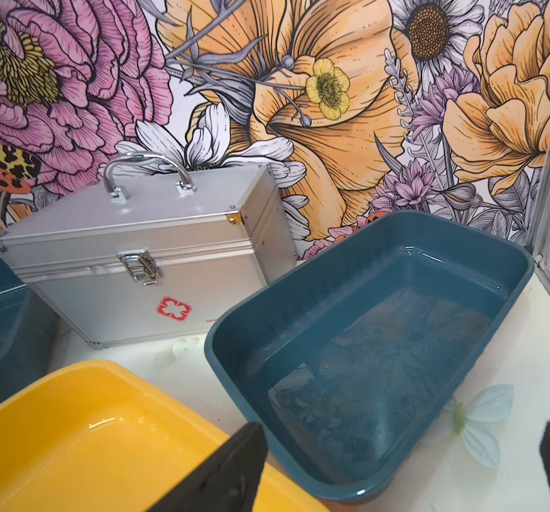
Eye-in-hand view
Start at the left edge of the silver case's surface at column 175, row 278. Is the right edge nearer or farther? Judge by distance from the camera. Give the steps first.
Normal (right, down, forward): (-0.18, 0.57, -0.80)
Result: Nearer.
